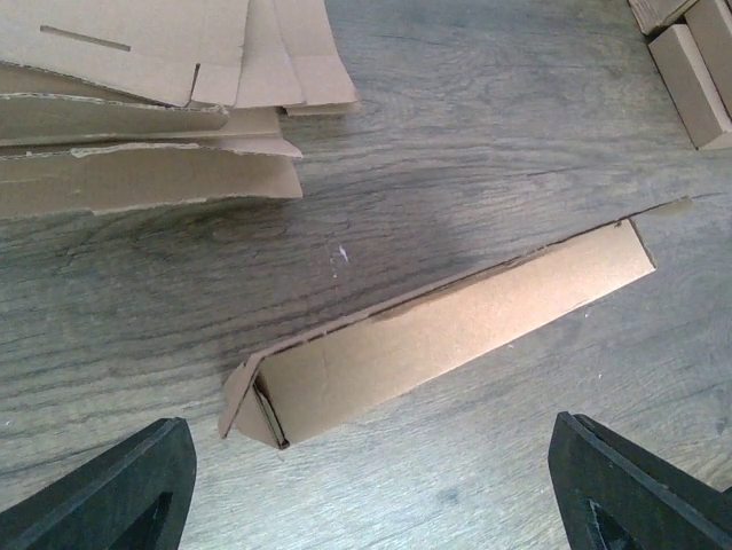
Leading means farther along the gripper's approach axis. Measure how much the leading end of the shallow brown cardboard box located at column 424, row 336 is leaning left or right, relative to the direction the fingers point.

59 degrees right

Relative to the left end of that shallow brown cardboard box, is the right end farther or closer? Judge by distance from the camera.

farther

